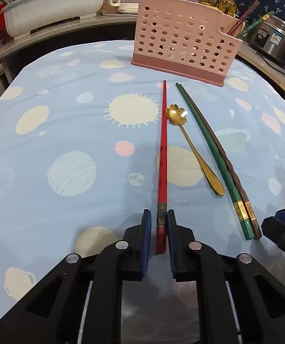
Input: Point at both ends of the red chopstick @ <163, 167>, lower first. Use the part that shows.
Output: <160, 254> and <164, 80>
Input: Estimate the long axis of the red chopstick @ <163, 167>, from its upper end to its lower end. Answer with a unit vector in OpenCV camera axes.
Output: x=-0.08, y=0.86, z=-0.51
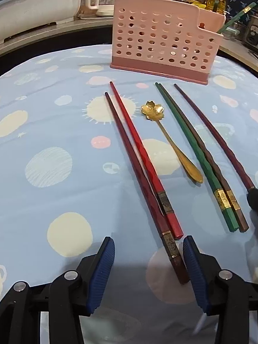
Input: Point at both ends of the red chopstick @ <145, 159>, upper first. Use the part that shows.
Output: <110, 81> and <179, 238>
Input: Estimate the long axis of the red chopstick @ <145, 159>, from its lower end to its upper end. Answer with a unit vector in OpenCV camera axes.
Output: x=-0.27, y=-0.77, z=0.58
